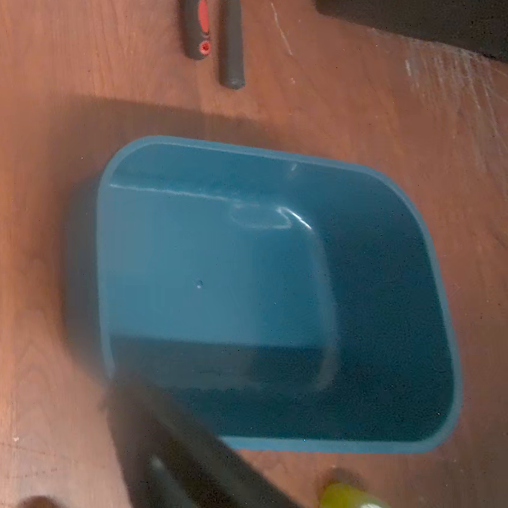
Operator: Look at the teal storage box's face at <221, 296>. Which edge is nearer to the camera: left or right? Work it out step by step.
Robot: Normal (right, down, forward): (0.72, -0.07, -0.69)
Result: Left
